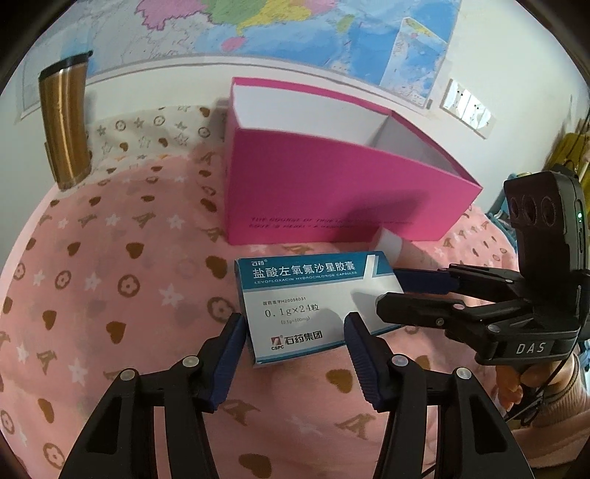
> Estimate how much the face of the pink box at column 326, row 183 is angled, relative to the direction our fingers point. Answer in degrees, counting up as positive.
-40
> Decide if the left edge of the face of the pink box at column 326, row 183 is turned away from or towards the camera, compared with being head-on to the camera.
Towards.
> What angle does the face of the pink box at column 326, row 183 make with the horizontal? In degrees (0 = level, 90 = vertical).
87 deg.
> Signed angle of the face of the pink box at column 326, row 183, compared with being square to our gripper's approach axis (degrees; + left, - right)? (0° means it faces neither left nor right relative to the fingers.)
-16
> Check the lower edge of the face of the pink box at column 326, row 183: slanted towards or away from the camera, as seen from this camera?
Away.
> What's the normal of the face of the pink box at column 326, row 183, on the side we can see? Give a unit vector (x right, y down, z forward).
[0.22, 0.75, -0.62]
